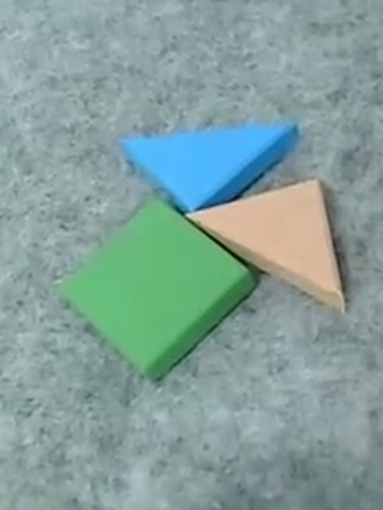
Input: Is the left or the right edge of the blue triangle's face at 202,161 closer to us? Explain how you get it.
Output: Normal (right, down, forward): [-0.27, -0.52, -0.81]
Result: Right
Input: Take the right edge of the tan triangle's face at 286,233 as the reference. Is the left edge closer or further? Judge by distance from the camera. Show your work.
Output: Normal (right, down, forward): [-0.26, -0.50, -0.82]
Result: Further
